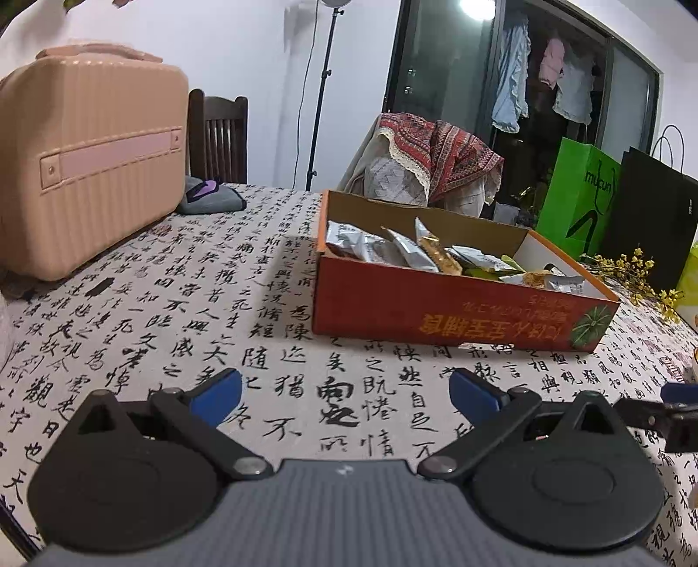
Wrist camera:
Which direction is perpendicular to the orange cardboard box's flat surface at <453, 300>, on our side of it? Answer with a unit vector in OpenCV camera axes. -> (0.03, 0.53, -0.85)
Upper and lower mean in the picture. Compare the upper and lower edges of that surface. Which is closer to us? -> upper
